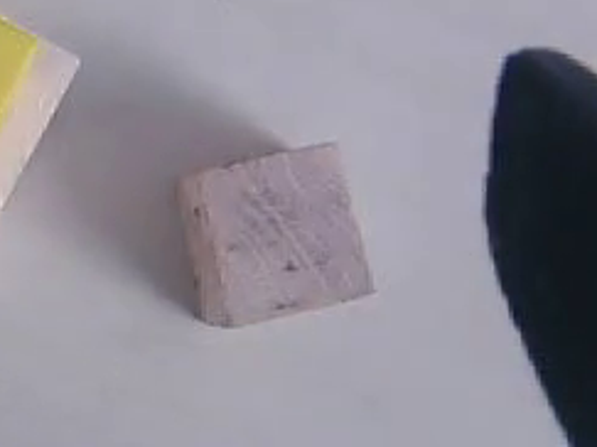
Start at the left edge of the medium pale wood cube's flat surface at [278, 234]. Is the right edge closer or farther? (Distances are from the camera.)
farther
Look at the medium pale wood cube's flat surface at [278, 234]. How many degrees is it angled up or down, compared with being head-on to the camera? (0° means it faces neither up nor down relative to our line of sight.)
1 degree up
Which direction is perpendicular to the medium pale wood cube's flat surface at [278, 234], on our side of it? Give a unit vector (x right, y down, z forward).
x=0.20, y=-0.02, z=-0.98
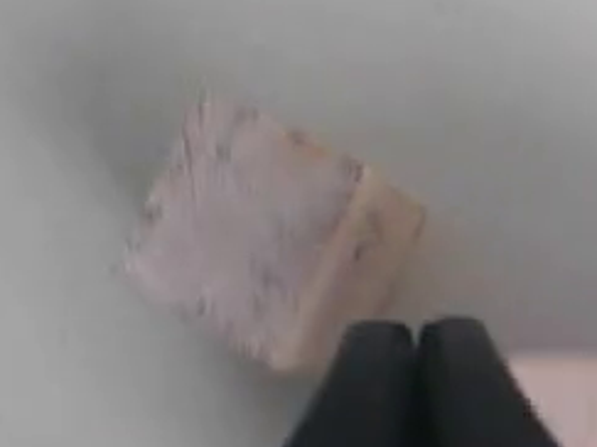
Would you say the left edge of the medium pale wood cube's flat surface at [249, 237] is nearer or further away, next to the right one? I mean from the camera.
further away
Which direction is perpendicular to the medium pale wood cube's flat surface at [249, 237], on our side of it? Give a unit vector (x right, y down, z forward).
x=-0.38, y=-0.16, z=-0.91
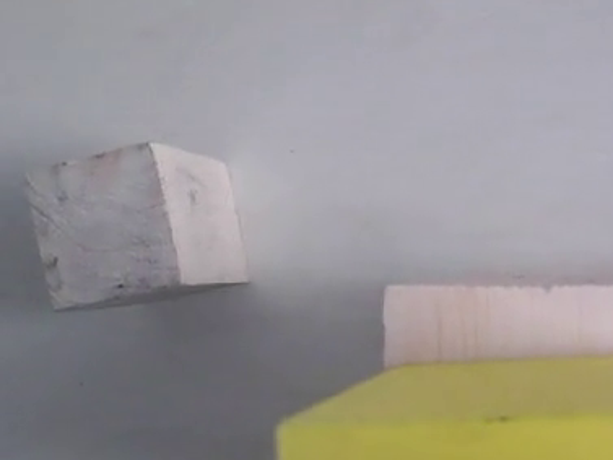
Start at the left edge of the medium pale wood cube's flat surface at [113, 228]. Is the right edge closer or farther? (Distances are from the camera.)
closer
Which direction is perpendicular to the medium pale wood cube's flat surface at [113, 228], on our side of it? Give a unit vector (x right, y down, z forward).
x=-0.39, y=-0.02, z=-0.92
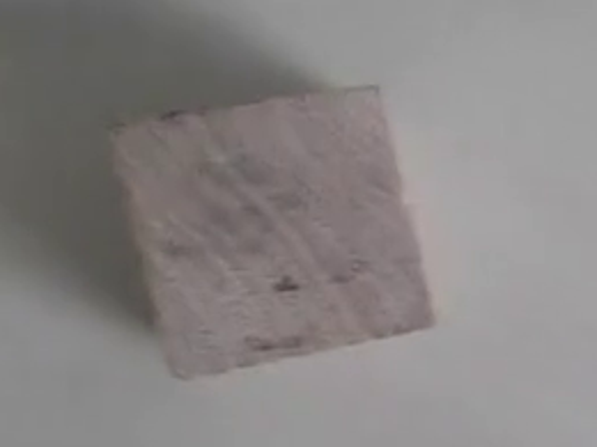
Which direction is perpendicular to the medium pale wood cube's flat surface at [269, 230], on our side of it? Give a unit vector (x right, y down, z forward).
x=-0.10, y=-0.04, z=-0.99
